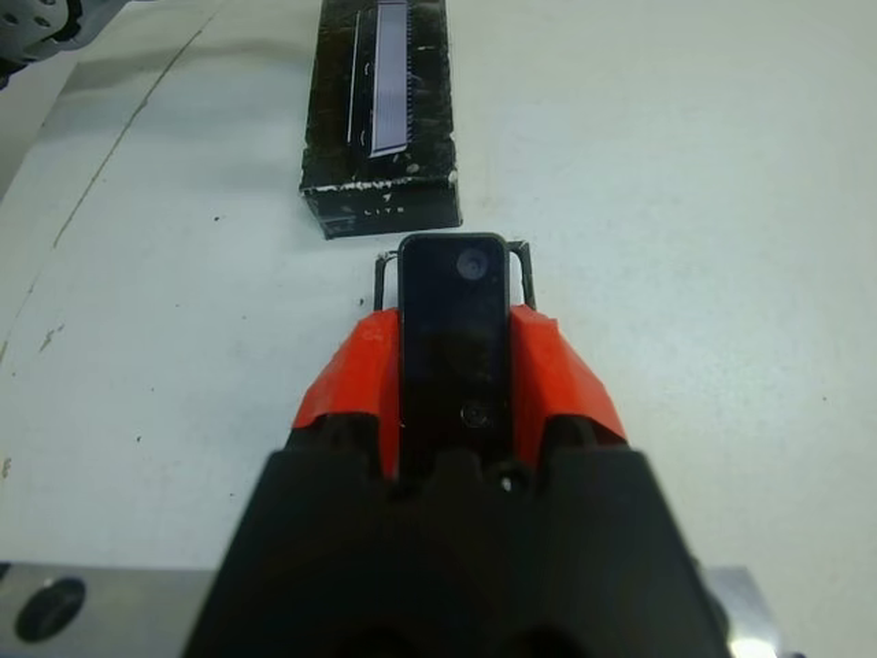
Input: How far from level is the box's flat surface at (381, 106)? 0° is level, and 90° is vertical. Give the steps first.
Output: Normal (right, down, forward): [-0.09, -0.41, -0.91]
Up: [-0.08, -0.42, -0.91]
Result: 1°
